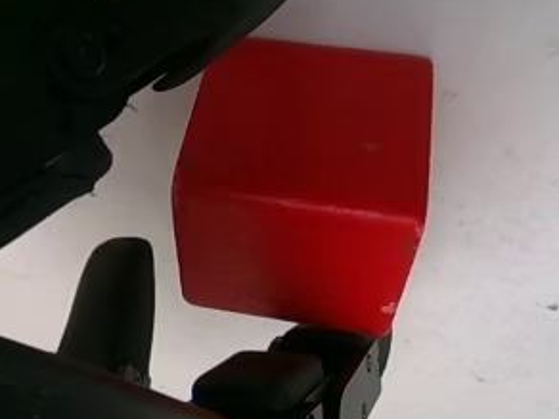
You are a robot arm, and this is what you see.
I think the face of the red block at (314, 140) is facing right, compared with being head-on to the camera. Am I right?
yes
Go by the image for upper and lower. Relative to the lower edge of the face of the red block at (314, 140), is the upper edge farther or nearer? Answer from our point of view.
farther
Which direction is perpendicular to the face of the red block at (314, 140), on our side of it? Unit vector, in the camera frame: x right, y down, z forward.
[0.10, -0.64, -0.76]
